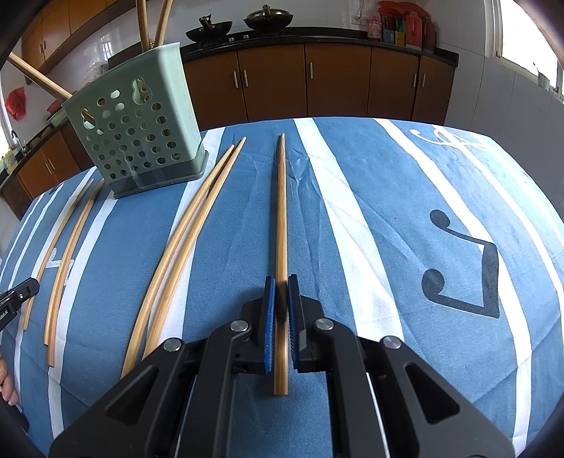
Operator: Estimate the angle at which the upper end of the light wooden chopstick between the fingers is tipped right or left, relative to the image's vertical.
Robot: 0 degrees
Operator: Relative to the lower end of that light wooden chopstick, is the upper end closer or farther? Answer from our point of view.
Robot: farther
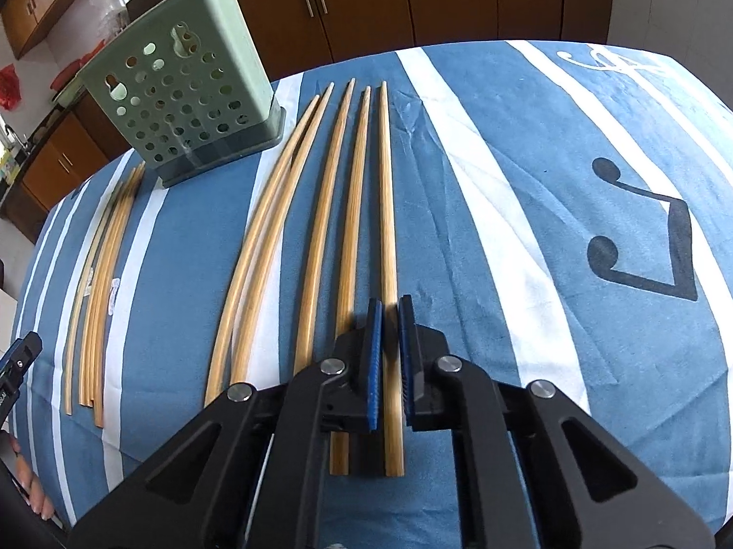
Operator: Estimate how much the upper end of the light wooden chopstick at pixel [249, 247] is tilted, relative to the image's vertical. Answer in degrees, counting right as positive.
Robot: 19
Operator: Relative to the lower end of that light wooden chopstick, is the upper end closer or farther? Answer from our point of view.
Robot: farther
